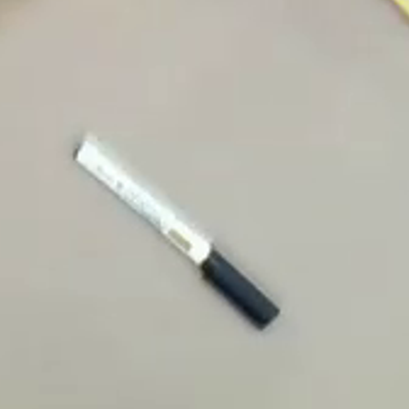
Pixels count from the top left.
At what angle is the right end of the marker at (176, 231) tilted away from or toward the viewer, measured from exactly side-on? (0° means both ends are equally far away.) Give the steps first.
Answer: Ends: right (271, 320); left (79, 145)
Axis, left to right (right, down, forward): x=0.73, y=0.68, z=0.01
Result: away from the viewer by 1°
